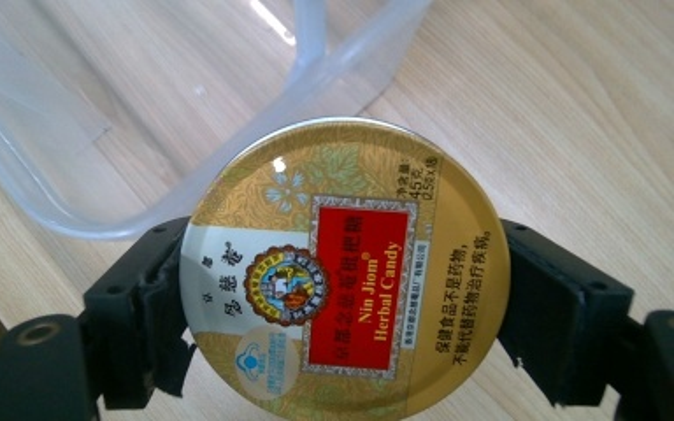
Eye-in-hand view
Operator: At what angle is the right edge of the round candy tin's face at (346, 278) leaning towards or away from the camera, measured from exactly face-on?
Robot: Away by 3 degrees
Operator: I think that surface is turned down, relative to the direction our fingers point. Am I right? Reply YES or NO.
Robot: NO
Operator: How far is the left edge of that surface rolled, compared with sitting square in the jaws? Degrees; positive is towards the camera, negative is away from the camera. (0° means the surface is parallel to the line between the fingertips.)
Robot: -4
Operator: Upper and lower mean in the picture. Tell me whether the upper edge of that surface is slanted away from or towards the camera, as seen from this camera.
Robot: Towards
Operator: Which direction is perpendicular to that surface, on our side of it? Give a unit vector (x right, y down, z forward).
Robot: [0.03, 0.16, -0.99]
